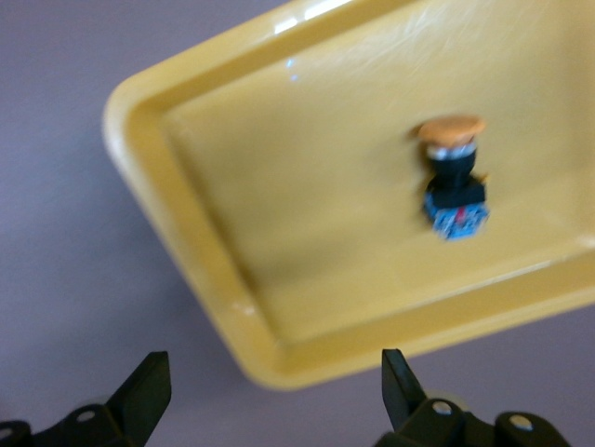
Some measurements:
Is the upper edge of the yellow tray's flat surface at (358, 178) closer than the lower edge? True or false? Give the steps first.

Normal (right, down, forward): [-0.01, 0.41, -0.91]
Result: True.

